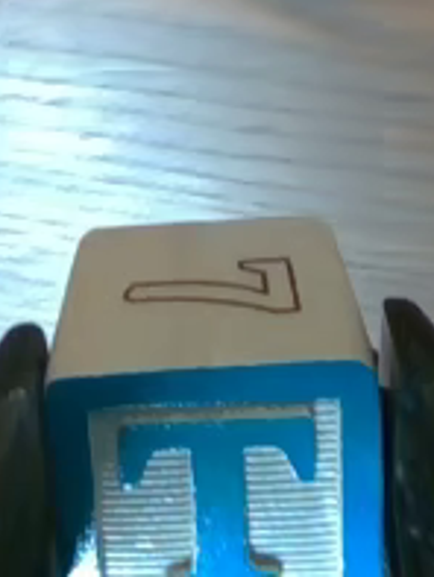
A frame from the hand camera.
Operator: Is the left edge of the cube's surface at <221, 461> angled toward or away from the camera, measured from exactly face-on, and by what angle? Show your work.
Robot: Normal (right, down, forward): (0.05, 0.45, -0.89)
Result: Toward by 4 degrees.
